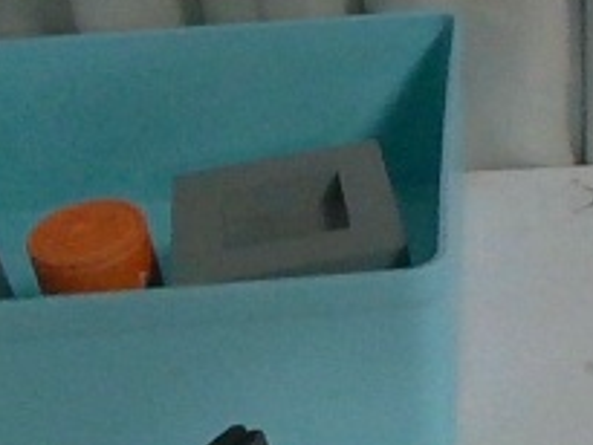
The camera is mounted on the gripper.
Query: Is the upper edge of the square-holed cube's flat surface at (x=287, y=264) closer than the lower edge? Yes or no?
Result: no
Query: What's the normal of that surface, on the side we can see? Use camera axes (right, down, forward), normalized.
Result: (-0.17, -0.81, -0.56)
